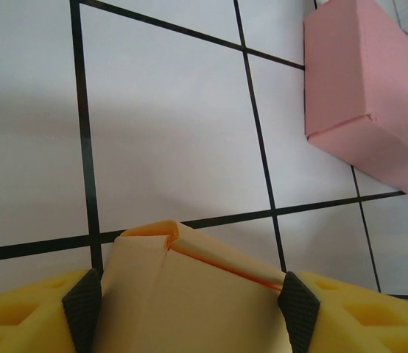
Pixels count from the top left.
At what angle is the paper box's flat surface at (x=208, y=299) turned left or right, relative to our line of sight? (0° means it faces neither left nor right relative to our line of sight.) Right by 34°
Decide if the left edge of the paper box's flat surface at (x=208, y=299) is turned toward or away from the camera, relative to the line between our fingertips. Toward
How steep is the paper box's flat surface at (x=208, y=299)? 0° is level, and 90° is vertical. 4°
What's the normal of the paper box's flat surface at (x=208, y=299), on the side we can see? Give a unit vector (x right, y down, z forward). [0.54, -0.17, -0.82]
